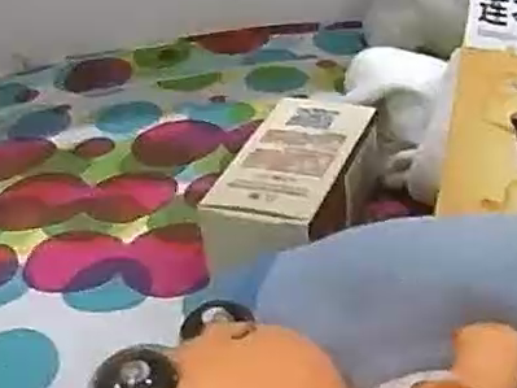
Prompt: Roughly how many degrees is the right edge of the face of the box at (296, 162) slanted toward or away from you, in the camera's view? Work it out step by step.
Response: Normal (right, down, forward): [-0.06, -0.83, -0.55]
Result: 4 degrees toward

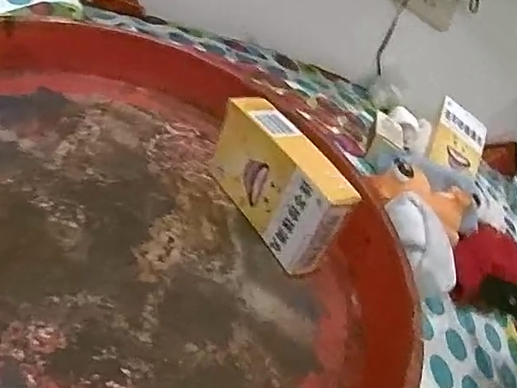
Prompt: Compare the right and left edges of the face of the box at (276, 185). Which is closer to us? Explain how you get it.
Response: Normal (right, down, forward): [-0.69, 0.12, -0.71]
Result: Right

